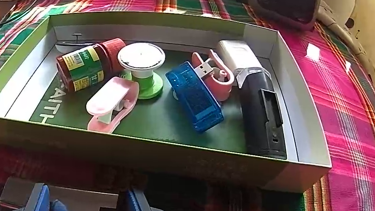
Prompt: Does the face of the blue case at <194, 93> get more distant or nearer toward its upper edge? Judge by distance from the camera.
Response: more distant

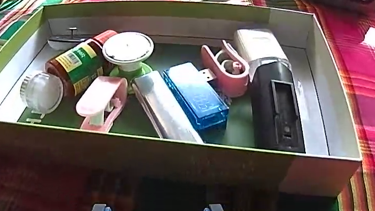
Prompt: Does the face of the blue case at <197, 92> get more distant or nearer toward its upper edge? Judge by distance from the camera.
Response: more distant

